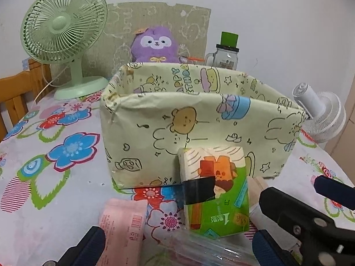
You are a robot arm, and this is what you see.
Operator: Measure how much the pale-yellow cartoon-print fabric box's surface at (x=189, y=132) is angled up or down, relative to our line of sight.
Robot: 33 degrees down.
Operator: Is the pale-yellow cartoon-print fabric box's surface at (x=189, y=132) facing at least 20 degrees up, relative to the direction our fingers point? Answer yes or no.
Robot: No.
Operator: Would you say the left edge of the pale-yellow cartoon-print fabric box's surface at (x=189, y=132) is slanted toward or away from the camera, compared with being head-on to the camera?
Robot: Toward the camera.
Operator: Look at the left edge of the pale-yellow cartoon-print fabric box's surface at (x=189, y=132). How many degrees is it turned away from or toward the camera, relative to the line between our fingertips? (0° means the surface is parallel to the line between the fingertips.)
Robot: 11 degrees toward the camera.
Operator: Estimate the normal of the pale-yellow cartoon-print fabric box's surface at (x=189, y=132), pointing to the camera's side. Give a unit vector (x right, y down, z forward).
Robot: [0.20, 0.52, -0.83]
